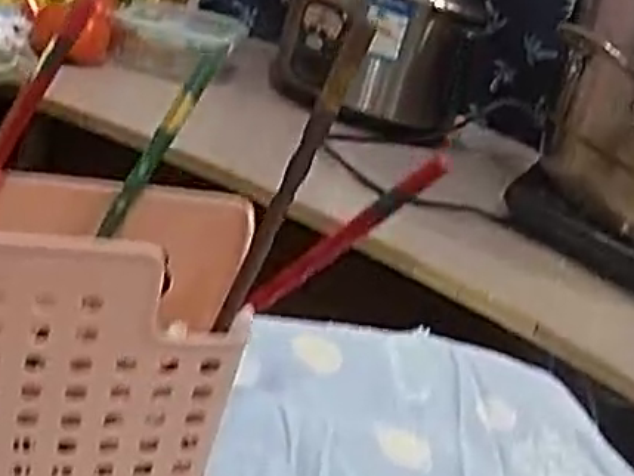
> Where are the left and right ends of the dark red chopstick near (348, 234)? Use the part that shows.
(250, 310) and (446, 159)
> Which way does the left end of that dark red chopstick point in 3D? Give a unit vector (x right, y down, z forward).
x=-0.74, y=0.58, z=0.35
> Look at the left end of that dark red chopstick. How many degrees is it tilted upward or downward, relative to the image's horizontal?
Down by 38°.
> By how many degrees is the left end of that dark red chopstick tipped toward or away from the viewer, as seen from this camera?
Away by 19°.
